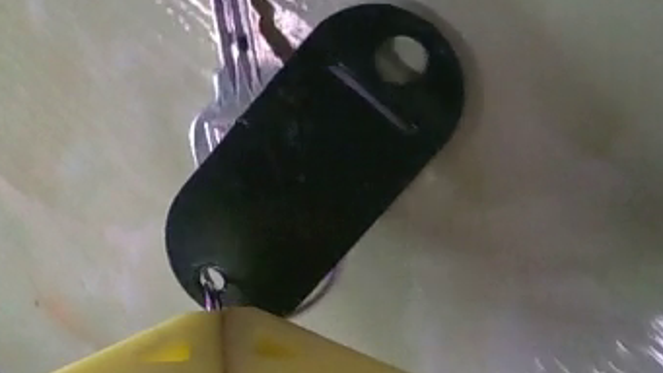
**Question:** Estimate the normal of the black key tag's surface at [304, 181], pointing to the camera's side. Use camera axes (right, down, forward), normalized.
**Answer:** [-0.16, 0.32, -0.93]

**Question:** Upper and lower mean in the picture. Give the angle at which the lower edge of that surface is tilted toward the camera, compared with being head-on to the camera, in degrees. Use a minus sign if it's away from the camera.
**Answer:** -19

